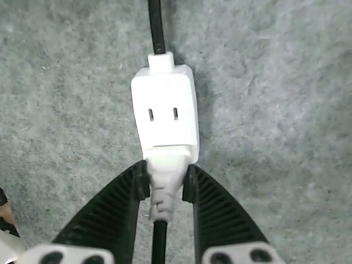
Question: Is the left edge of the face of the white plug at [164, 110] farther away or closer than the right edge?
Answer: Farther away

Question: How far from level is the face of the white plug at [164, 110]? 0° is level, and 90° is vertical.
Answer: 3°

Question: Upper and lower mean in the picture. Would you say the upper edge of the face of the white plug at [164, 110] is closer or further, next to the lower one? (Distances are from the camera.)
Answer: Closer

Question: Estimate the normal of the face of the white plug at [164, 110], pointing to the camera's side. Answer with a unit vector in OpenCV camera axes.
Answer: (-0.12, 0.47, -0.87)

